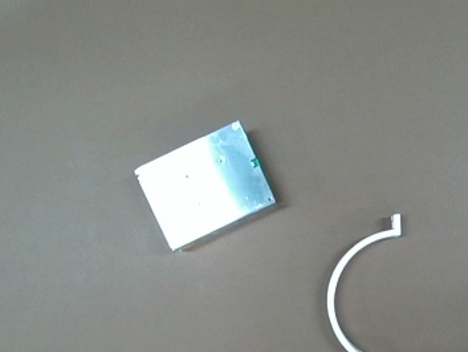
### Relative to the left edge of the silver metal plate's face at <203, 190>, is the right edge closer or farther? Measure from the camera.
Closer.

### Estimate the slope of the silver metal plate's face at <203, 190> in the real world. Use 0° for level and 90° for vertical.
1°.

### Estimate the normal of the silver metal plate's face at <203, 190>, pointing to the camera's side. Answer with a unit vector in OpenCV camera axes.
[-0.13, -0.14, -0.98]

